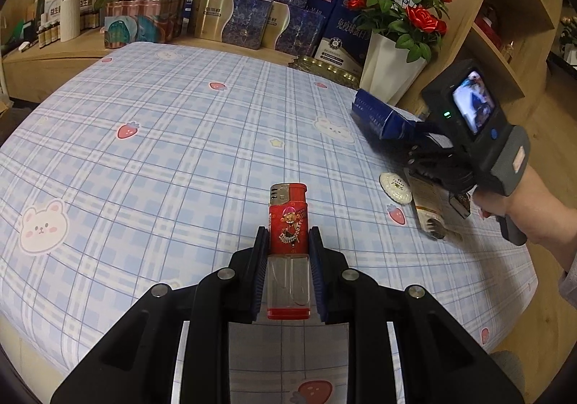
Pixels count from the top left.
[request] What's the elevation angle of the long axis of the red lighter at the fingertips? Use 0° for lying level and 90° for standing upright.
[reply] 12°
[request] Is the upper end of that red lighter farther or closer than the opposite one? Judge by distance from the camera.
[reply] Farther
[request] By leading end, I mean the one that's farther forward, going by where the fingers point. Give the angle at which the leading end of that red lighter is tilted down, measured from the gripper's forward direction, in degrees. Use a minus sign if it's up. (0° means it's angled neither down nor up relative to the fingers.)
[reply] -44
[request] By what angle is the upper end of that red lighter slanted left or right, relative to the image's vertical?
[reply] Left by 1°
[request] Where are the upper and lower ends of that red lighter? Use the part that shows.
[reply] (288, 183) and (289, 319)
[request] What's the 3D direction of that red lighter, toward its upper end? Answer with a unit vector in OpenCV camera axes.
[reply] [-0.01, -0.91, 0.41]
